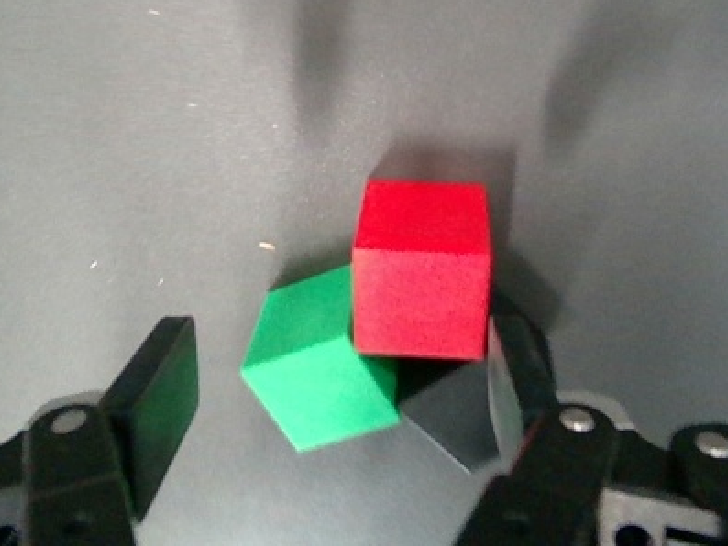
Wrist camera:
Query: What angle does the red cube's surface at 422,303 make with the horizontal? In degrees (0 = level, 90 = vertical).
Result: 9 degrees.
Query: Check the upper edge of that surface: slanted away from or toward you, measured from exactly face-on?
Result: Toward me.
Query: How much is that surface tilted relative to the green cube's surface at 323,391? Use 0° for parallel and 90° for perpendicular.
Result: 5 degrees.
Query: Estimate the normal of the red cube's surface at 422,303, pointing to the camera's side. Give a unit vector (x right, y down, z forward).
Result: [-0.13, 0.46, -0.88]
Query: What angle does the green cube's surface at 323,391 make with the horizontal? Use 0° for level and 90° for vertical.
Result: 5 degrees.
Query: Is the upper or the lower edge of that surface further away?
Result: The lower edge.
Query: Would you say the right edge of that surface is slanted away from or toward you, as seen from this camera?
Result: Toward me.
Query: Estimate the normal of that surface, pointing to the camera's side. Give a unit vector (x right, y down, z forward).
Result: [-0.12, 0.53, -0.84]
